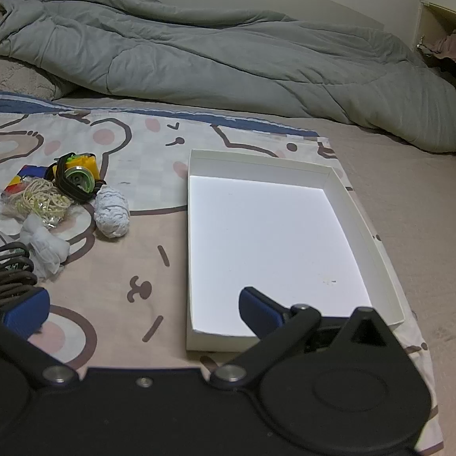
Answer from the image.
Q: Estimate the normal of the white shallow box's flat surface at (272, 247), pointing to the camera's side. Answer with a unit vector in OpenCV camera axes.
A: (0.21, -0.68, -0.70)
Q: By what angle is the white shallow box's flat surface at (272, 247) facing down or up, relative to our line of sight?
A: up by 42 deg
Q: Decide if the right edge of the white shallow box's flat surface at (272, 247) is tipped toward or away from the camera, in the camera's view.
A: away from the camera
